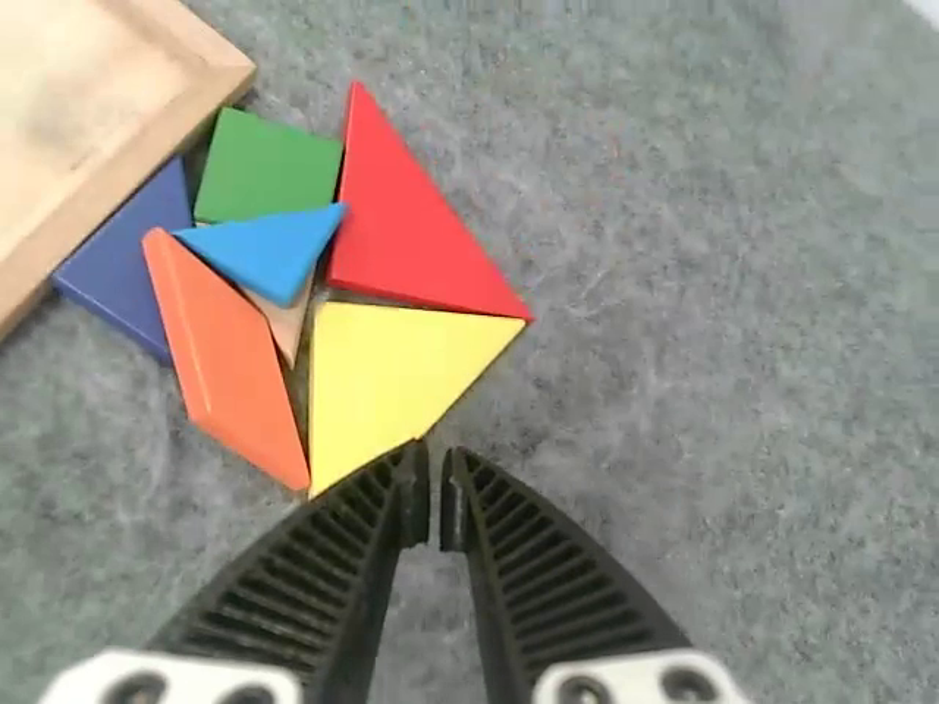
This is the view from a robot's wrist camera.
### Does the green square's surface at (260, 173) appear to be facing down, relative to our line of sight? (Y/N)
N

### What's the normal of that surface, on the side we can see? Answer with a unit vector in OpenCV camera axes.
x=0.38, y=-0.20, z=-0.90

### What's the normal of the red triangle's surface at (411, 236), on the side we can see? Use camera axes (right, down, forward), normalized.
x=0.37, y=-0.18, z=-0.91

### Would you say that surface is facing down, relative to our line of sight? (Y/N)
N

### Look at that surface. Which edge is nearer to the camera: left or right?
The left edge.

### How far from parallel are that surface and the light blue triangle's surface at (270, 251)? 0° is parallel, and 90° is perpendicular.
1 degree.

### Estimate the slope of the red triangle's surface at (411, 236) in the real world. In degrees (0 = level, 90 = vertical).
2 degrees.

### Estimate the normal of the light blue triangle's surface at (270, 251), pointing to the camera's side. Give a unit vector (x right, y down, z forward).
x=0.35, y=-0.19, z=-0.92

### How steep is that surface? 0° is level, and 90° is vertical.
1 degree.

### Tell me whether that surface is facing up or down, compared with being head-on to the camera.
Up.

